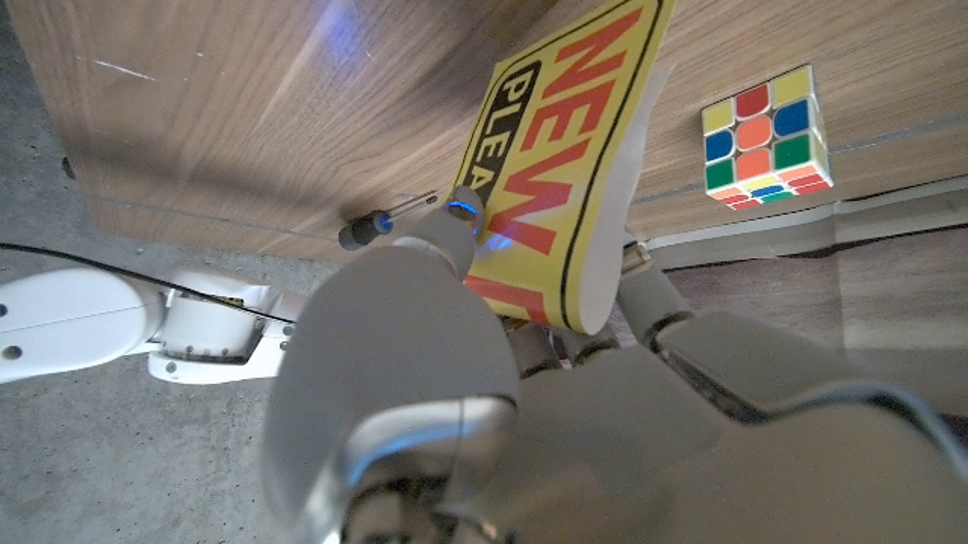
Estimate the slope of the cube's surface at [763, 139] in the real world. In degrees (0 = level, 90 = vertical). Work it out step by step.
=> Normal (right, down, forward): [-0.78, -0.09, -0.61]
Up: [0.00, 0.99, -0.15]
Result: 90°.
